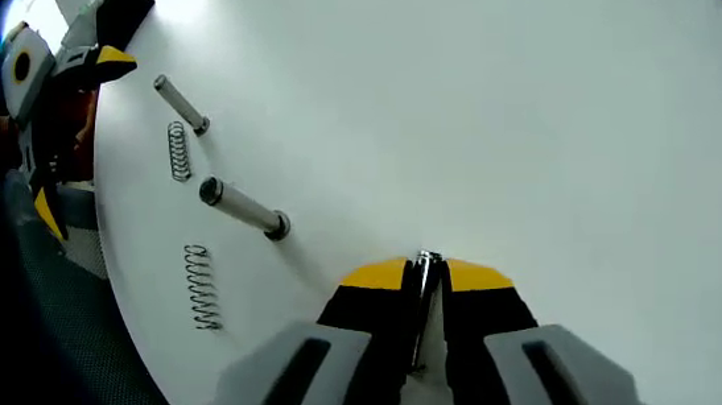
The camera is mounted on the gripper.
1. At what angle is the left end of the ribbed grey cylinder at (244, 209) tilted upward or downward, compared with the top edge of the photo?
upward by 29°
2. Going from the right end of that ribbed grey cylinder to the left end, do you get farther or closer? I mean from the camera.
closer
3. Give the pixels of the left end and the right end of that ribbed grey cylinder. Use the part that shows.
(201, 183) and (288, 231)
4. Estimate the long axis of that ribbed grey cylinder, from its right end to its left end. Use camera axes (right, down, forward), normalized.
[-0.22, -0.28, -0.93]
